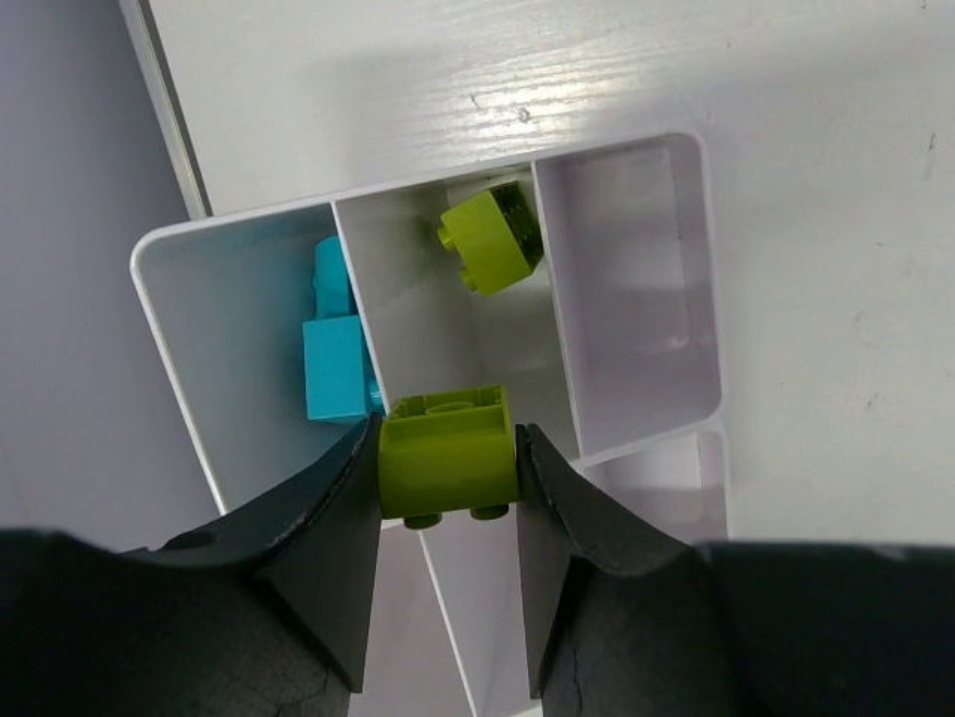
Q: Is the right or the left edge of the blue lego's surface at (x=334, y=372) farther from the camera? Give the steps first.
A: Normal (right, down, forward): (-0.12, -0.13, -0.98)
Result: Left
